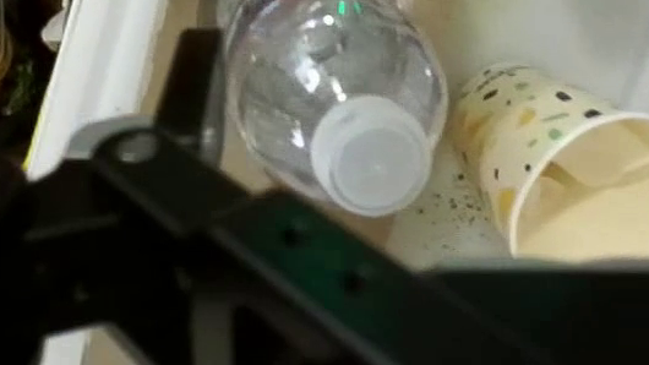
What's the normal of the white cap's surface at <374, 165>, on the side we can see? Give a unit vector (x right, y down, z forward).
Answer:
(0.14, 0.33, -0.93)
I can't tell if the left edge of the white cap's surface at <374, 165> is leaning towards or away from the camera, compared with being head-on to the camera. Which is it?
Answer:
Towards the camera
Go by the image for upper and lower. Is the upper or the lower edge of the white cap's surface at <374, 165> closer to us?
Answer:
The upper edge
